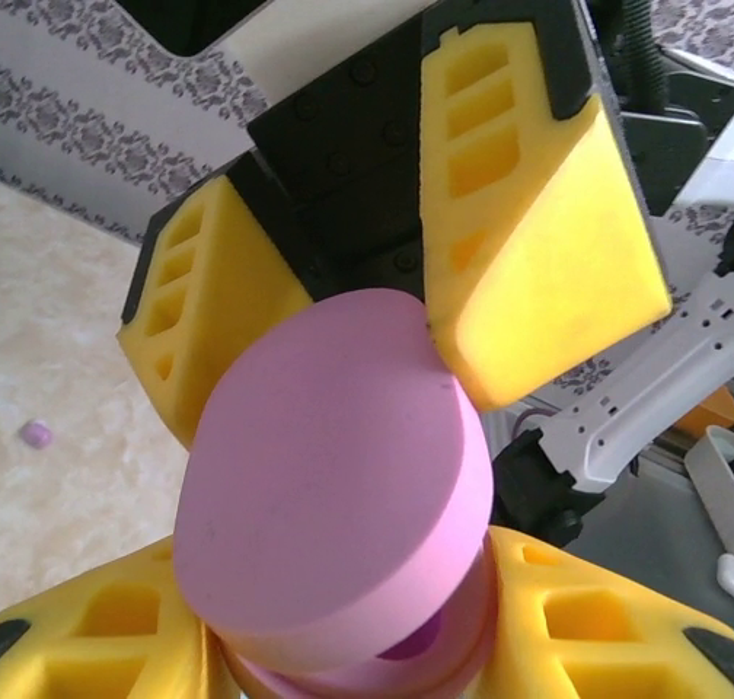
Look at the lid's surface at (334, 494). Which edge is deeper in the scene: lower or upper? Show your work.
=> Normal (right, down, forward): (-0.43, -0.60, -0.67)
Result: upper
